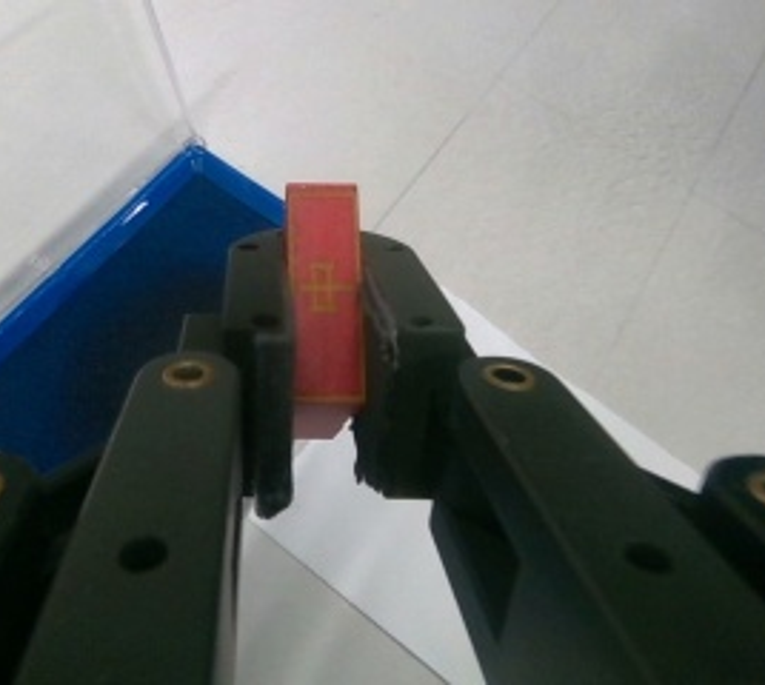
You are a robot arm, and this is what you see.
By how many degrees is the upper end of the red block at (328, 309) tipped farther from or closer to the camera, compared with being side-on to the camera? farther from the camera by 13 degrees
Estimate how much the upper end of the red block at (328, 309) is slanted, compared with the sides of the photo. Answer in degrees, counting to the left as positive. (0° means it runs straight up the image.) 4
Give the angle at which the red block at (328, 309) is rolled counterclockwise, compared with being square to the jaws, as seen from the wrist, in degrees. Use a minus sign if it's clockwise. 4
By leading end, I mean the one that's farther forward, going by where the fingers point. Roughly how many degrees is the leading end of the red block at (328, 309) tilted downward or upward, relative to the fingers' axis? upward by 62 degrees
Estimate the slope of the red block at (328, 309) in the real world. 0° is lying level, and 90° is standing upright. 14 degrees
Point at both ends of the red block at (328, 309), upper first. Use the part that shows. (318, 182) and (338, 435)
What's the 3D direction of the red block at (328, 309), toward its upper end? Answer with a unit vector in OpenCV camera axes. x=-0.09, y=-0.98, z=0.17
